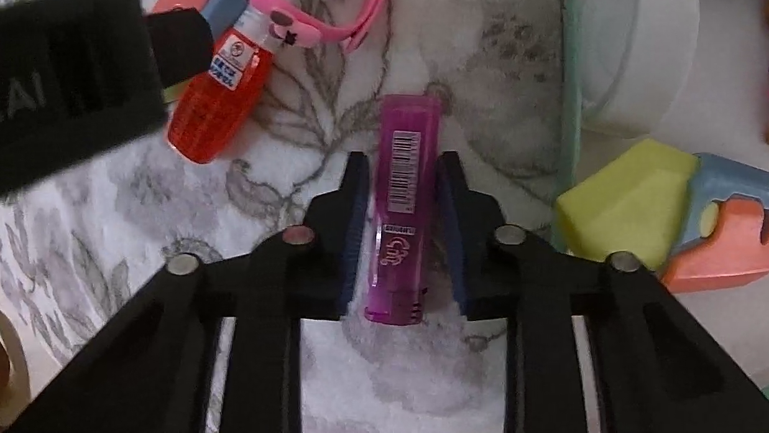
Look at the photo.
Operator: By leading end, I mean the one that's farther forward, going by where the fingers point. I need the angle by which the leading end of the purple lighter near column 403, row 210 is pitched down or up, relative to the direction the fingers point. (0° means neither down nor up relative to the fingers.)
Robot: up by 65°
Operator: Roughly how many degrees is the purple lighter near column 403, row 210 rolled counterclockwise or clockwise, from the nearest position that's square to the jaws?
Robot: clockwise by 7°
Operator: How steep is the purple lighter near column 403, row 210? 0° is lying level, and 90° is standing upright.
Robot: 1°
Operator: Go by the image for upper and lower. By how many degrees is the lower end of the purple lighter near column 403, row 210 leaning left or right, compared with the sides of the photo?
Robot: left by 6°
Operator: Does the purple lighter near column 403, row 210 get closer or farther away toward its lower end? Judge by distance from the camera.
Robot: farther away
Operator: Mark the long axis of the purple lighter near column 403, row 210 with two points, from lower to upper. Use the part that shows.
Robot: column 390, row 324 and column 416, row 95
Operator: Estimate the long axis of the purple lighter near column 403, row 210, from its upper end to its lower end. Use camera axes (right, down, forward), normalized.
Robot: [-0.10, 0.97, 0.22]
